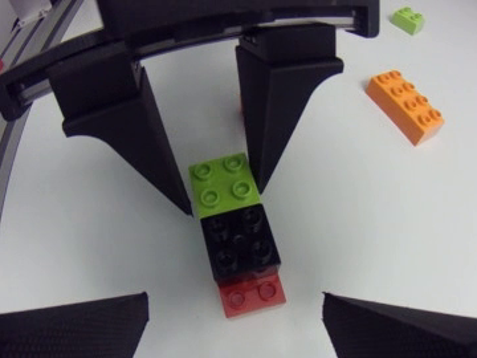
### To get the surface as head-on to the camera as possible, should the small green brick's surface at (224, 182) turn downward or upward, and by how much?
turn it downward by 27°

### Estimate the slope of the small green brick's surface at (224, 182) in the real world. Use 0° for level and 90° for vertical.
2°

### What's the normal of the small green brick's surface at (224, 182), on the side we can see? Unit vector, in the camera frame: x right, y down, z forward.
x=-0.05, y=-0.47, z=-0.88

